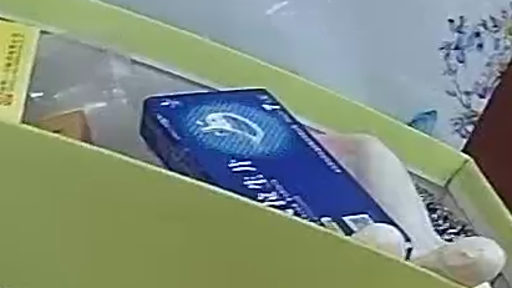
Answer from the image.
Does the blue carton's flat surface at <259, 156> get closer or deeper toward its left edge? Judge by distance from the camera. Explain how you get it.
Normal (right, down, forward): x=0.19, y=-0.84, z=-0.50
Result: Closer.
